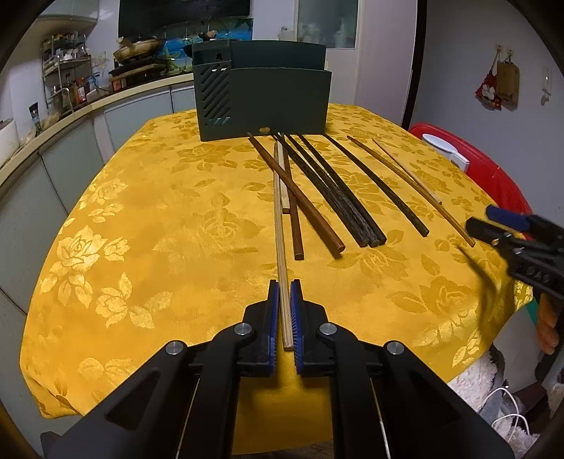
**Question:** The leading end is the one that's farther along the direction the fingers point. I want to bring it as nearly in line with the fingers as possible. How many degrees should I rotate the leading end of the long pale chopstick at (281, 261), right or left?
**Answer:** turn it right by 3 degrees

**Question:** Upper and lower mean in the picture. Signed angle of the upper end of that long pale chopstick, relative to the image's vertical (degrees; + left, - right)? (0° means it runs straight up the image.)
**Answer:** 4

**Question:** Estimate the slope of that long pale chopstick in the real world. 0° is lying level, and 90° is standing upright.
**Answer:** 1 degree

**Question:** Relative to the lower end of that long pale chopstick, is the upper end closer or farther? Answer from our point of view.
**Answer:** farther

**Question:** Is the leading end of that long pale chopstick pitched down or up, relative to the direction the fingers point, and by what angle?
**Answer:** up by 29 degrees

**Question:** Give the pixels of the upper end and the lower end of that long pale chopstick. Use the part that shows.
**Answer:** (275, 171) and (288, 350)

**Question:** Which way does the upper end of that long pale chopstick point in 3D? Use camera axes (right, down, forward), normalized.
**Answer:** (-0.06, -0.68, 0.73)

